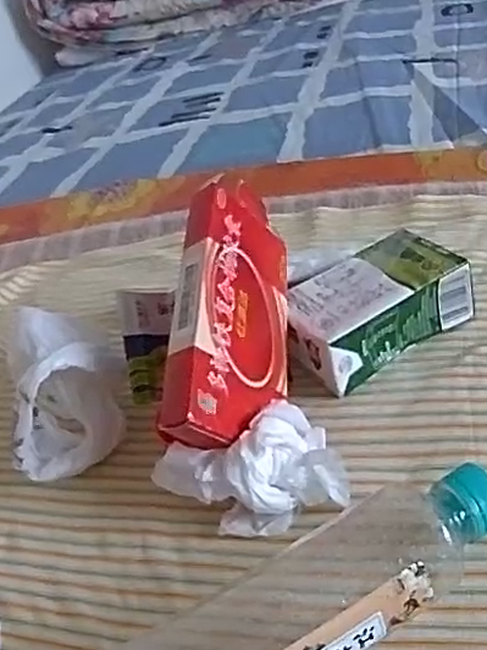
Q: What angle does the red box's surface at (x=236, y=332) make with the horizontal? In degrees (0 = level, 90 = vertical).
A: 69°
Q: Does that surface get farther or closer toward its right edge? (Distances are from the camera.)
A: Farther
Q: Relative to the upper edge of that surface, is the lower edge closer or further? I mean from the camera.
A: Closer
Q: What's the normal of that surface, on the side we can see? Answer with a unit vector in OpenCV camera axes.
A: x=0.75, y=-0.25, z=-0.61
